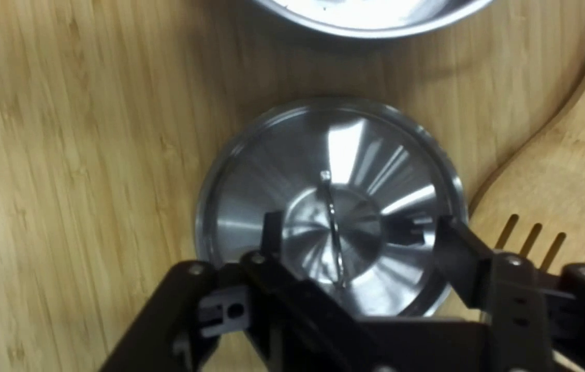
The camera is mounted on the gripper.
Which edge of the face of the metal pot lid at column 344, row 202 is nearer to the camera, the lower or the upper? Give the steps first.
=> Normal (right, down, forward): [-0.01, 0.16, -0.99]
Result: the upper edge
